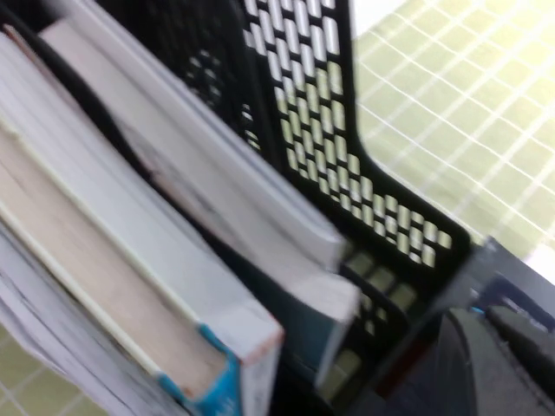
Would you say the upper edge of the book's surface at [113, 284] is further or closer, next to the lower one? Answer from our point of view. Further.
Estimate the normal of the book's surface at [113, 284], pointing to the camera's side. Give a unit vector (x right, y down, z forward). [0.09, -0.57, -0.82]
